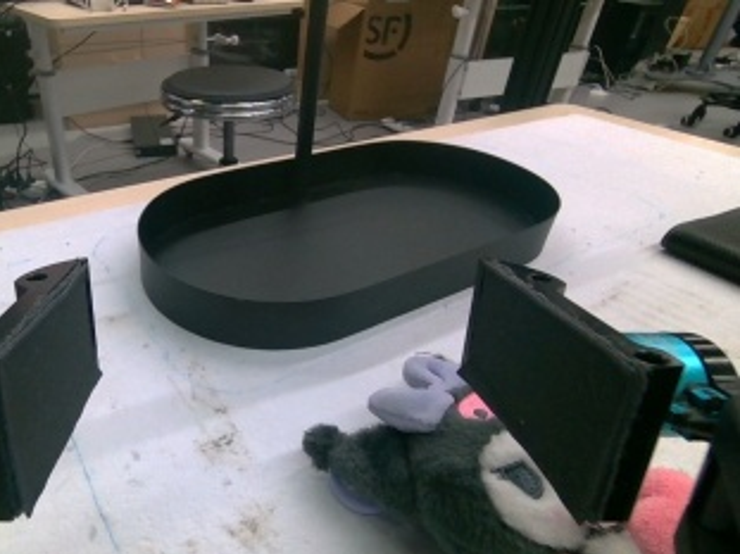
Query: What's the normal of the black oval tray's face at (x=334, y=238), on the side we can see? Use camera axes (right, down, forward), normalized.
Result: x=0.17, y=-0.81, z=-0.56
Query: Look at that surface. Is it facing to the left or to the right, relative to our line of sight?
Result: right
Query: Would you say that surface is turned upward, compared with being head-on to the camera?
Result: yes
